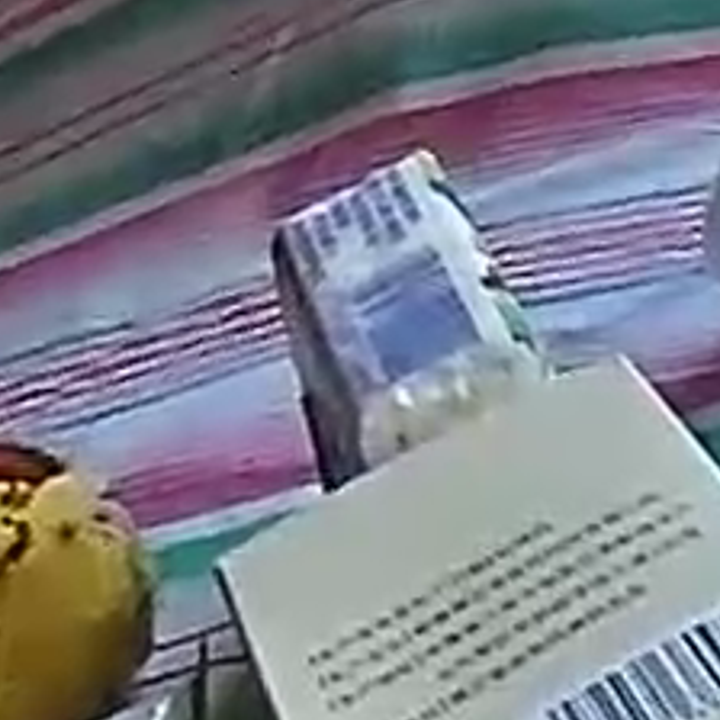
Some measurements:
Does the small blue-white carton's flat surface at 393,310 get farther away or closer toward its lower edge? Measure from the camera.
Closer.
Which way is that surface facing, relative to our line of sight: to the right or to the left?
Left.
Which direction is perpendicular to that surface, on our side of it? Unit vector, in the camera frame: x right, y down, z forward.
x=-0.40, y=-0.79, z=-0.48
